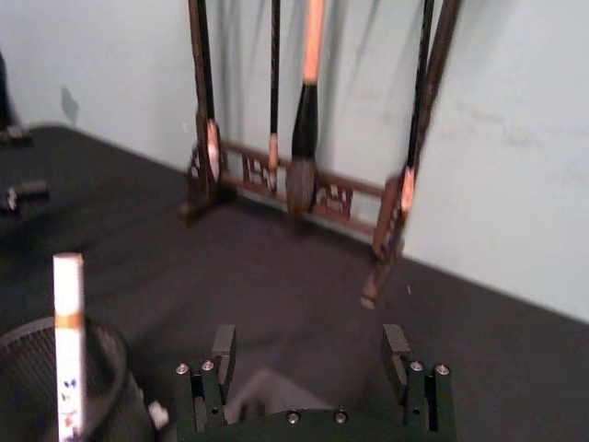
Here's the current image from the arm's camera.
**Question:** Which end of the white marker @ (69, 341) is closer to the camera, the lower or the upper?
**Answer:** upper

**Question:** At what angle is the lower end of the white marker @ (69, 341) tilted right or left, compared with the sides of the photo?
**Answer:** 1 degree right

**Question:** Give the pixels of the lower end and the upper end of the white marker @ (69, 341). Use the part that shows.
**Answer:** (71, 439) and (67, 253)

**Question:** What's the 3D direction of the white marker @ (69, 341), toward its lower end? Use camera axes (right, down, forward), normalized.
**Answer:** x=-0.03, y=1.00, z=0.07

